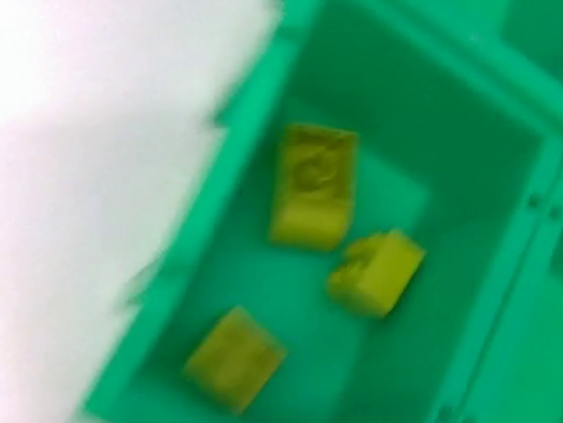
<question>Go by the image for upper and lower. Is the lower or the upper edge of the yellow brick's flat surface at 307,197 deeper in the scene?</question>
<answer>Upper</answer>
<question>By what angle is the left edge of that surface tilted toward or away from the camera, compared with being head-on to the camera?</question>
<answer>21 degrees toward</answer>
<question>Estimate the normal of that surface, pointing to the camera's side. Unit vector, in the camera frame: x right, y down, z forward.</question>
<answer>x=0.31, y=-0.26, z=-0.91</answer>
